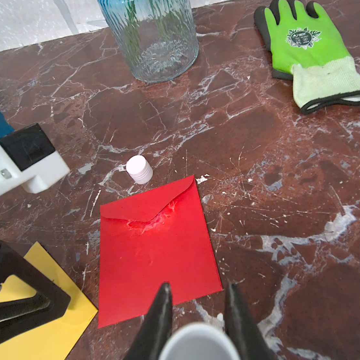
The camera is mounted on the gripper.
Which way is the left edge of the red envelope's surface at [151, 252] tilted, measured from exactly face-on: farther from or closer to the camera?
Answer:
farther
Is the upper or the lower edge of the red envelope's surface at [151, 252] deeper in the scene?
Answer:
upper
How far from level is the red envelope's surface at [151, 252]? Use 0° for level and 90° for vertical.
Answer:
2°
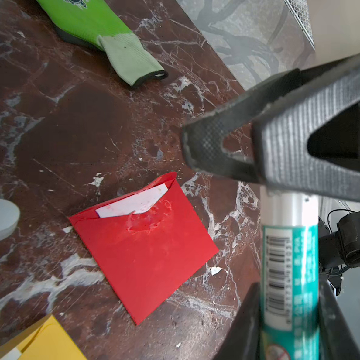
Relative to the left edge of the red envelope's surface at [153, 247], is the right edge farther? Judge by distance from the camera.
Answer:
yes
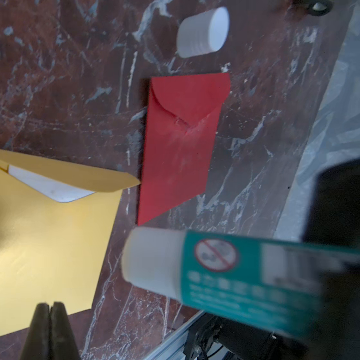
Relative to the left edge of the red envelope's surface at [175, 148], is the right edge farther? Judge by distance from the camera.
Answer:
yes
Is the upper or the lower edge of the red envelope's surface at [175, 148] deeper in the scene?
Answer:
lower
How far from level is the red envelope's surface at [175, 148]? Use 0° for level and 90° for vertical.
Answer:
3°
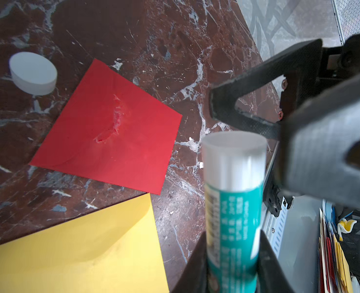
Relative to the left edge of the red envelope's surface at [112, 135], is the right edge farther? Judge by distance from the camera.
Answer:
yes
